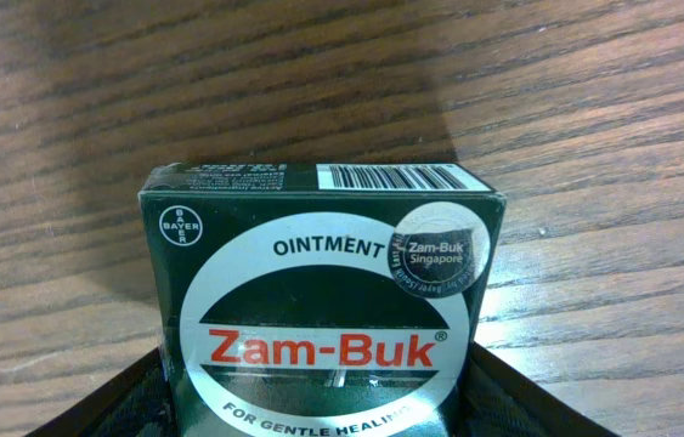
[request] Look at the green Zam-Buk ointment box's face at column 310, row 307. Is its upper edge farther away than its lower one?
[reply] no
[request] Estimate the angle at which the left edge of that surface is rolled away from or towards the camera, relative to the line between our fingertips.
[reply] 0°
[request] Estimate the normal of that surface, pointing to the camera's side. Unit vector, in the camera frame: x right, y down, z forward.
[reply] [0.08, 0.32, -0.94]
